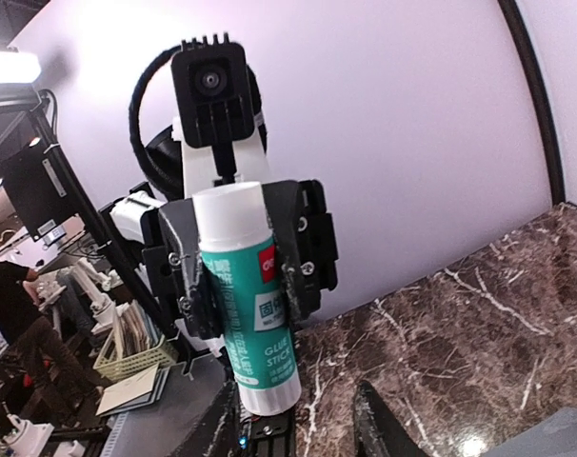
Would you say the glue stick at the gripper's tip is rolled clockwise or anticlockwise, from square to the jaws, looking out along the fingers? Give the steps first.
Ends: upper (221,185); lower (278,413)
Axis, lower to upper (right, down, forward): (-0.17, -0.96, -0.23)
Fingers: (0.02, -0.43, 0.90)
Result: anticlockwise
